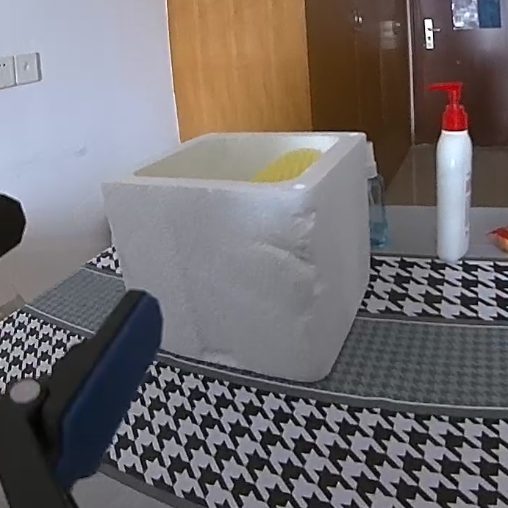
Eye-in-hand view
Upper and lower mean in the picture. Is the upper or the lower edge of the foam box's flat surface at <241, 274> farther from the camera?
Lower
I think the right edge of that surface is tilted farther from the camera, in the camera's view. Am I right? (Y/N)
N
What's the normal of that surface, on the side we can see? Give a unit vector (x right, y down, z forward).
[-0.39, 0.45, -0.80]
